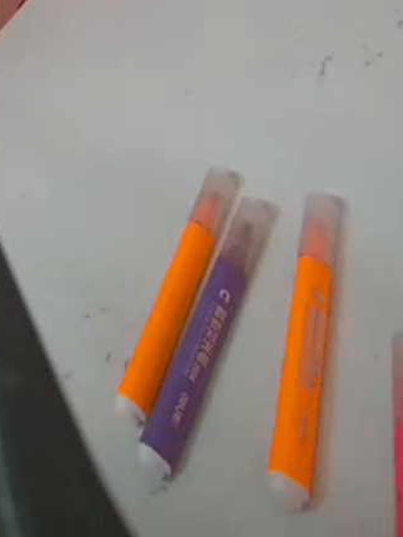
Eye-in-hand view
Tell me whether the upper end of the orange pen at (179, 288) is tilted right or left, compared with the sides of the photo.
right
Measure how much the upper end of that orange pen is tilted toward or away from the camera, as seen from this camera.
30° away
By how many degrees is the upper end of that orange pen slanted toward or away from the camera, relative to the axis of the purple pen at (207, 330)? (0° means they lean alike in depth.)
2° away
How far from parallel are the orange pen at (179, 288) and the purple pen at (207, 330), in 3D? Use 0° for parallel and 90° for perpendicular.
2°
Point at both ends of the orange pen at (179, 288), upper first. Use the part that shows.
(228, 169) and (127, 417)
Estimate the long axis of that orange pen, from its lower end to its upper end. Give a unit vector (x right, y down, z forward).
x=0.39, y=-0.76, z=0.51
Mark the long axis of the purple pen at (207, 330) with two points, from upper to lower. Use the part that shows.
(259, 198) and (150, 474)
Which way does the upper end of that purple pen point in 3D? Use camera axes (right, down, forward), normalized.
x=0.41, y=-0.77, z=0.48
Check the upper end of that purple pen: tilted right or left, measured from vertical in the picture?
right
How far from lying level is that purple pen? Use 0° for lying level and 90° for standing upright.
1°
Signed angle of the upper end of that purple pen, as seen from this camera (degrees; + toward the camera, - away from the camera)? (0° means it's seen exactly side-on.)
-27
